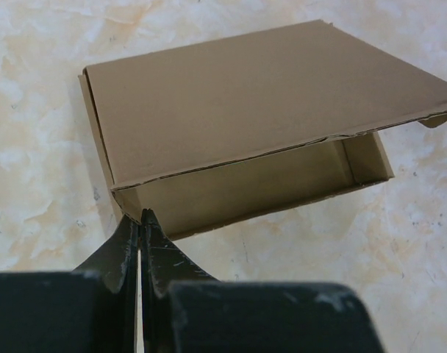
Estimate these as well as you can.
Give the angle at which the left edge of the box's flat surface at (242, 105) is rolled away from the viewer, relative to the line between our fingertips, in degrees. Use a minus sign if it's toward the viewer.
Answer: 6
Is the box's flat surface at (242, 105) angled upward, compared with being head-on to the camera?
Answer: yes
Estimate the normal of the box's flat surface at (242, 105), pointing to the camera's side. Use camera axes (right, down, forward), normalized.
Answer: [0.06, -0.73, -0.68]
